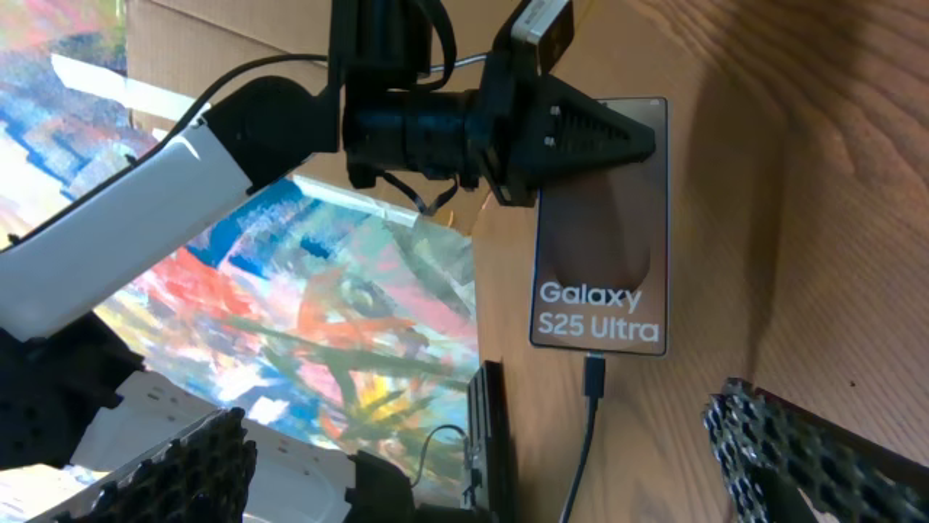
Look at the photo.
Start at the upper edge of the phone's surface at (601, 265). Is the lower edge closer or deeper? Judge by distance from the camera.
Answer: closer
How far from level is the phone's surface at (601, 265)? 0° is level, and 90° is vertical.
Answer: 57°
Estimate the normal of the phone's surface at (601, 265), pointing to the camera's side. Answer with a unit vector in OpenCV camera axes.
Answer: (-0.26, -0.22, -0.94)
